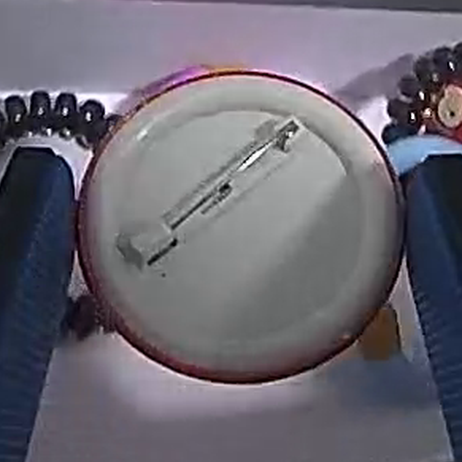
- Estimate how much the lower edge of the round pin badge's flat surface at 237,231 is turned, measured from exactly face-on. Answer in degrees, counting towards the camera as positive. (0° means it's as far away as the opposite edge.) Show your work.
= Normal (right, down, forward): (-0.11, -0.20, -0.97)
Result: 12
